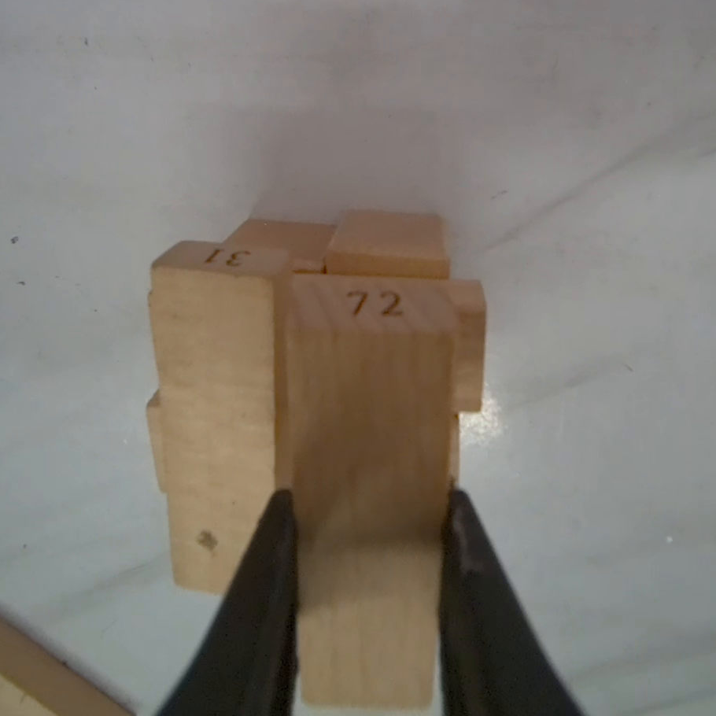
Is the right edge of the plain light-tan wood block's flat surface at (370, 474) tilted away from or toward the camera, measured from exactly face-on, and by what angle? 1 deg away.
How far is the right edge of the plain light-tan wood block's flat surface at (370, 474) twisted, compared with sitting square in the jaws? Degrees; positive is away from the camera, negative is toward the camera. 0
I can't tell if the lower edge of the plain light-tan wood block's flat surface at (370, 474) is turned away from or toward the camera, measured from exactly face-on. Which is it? Away.
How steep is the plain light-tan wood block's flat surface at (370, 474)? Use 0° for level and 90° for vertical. 8 deg.
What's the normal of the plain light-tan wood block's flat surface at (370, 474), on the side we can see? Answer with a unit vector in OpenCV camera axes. [-0.01, 0.46, -0.89]
